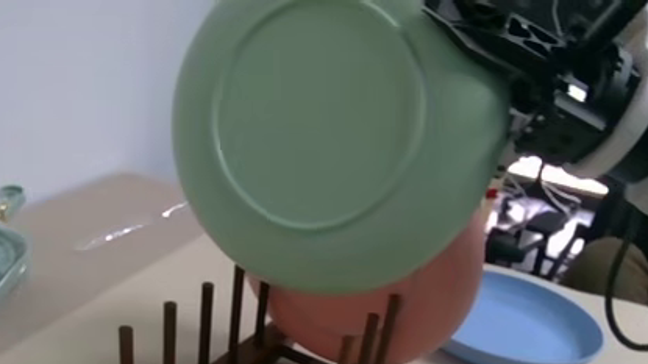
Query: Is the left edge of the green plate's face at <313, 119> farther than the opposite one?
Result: Yes
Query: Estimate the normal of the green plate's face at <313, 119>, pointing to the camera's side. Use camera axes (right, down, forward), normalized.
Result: x=-0.33, y=-0.07, z=-0.94
